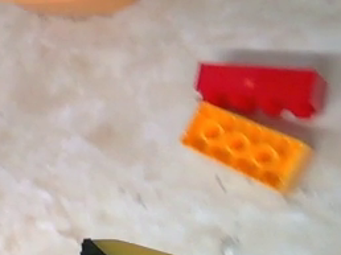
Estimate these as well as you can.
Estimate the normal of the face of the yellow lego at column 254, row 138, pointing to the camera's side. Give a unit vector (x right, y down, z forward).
(-0.43, -0.08, -0.90)
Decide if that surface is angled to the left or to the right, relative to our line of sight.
left
